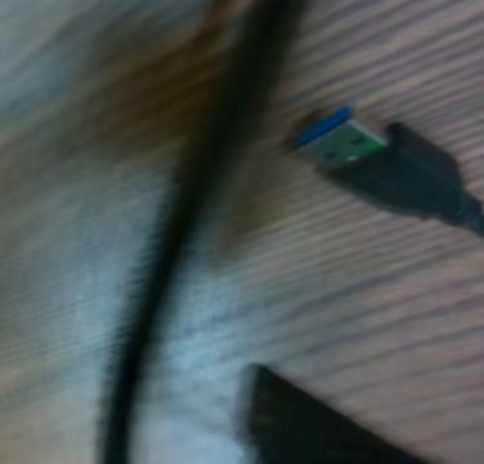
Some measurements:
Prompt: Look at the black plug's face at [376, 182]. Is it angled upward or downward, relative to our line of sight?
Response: down

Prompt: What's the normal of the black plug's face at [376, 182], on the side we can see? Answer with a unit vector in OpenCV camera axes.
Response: (-0.03, 0.69, -0.72)

